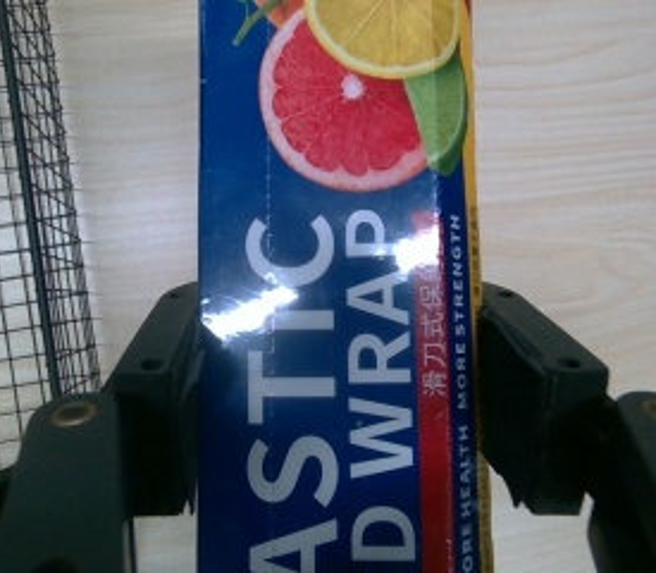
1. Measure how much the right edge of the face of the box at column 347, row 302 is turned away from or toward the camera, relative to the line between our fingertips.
Toward by 1 deg
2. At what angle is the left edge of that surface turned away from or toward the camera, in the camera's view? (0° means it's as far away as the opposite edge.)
Toward by 6 deg
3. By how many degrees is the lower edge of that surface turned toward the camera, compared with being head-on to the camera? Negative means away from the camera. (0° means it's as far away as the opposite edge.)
4
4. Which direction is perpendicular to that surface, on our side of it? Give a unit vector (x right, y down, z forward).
[0.06, -0.11, -0.99]
